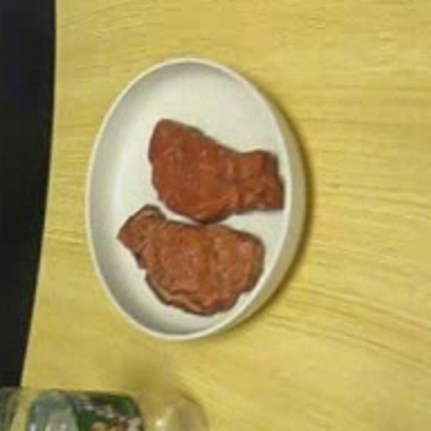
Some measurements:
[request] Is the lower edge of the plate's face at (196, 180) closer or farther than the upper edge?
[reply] Closer
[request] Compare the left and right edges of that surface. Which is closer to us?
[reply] Right
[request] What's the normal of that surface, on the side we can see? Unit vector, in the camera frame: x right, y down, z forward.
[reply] x=-0.68, y=-0.13, z=-0.72
